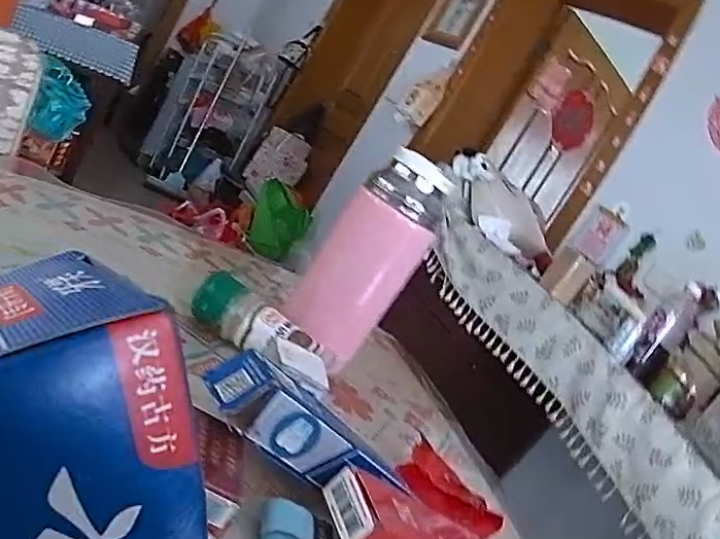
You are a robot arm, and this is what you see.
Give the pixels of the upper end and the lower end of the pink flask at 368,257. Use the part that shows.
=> 430,161 and 303,352
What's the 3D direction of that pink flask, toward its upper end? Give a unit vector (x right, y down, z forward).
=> x=0.56, y=-0.82, z=-0.13
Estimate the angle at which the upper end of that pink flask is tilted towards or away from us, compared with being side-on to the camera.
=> 7 degrees towards
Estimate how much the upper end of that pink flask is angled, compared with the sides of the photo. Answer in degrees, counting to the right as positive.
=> 34
